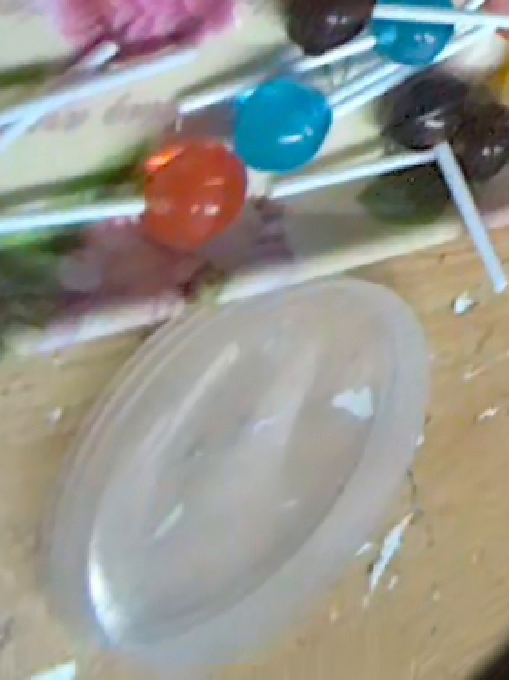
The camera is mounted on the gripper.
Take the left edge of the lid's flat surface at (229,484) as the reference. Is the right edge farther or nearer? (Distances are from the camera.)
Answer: farther
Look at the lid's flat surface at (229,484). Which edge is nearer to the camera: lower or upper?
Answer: upper
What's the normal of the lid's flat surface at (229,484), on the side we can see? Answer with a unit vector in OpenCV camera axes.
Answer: [0.56, 0.33, -0.76]
